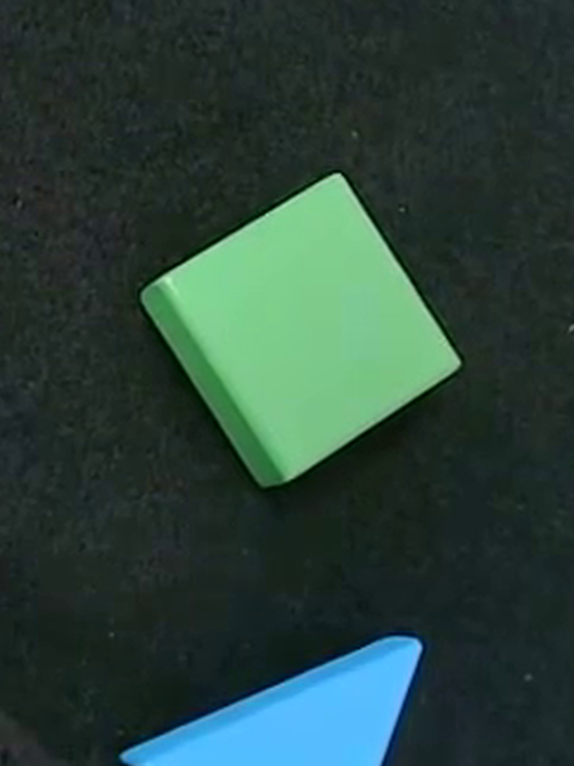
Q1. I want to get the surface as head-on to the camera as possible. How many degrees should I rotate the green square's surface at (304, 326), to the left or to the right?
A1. turn it left by 32 degrees

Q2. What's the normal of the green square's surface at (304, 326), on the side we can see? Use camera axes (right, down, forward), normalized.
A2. (0.51, -0.19, -0.84)

